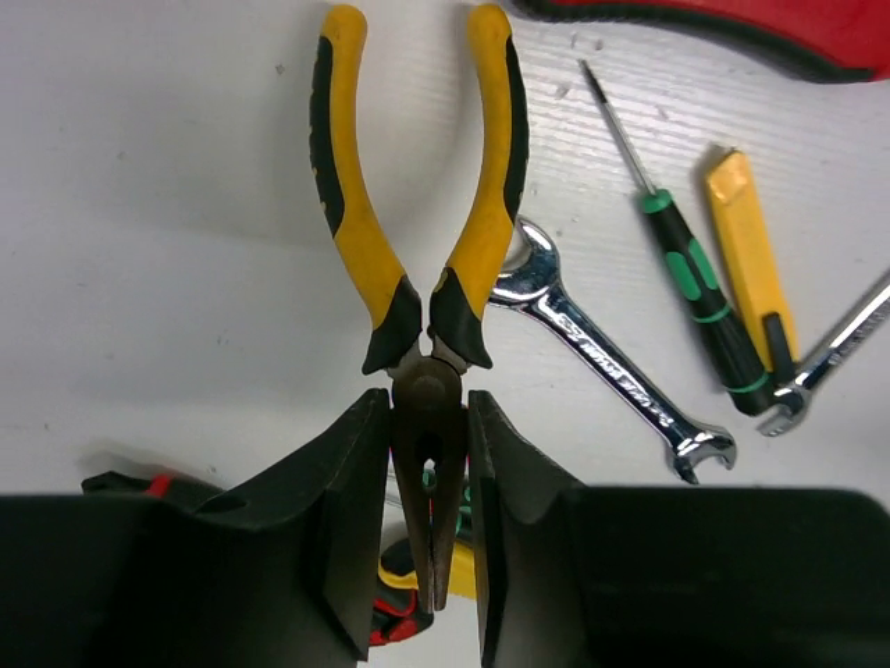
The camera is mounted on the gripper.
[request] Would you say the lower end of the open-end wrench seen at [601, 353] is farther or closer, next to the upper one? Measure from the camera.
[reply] farther
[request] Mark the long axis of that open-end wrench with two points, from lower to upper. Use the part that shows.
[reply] [720, 476] and [493, 243]
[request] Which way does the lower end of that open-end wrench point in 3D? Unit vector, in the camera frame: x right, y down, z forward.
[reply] (0.70, 0.61, 0.38)
